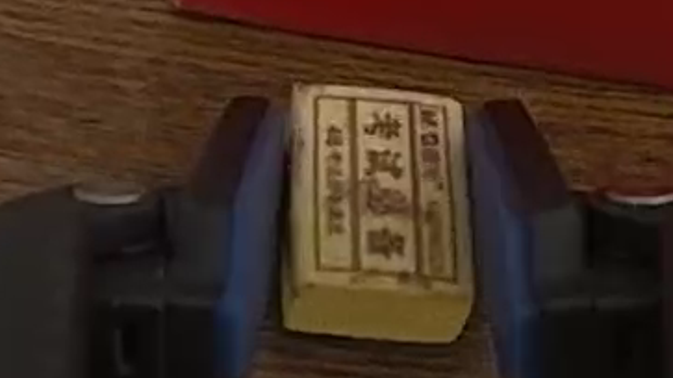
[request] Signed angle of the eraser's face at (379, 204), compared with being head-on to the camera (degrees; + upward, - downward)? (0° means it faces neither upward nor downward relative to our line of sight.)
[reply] 33
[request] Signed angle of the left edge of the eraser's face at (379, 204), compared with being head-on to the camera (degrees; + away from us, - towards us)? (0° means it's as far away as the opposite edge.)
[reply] -8
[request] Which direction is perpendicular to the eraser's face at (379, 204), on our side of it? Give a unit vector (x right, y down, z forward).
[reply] [0.09, -0.56, -0.83]
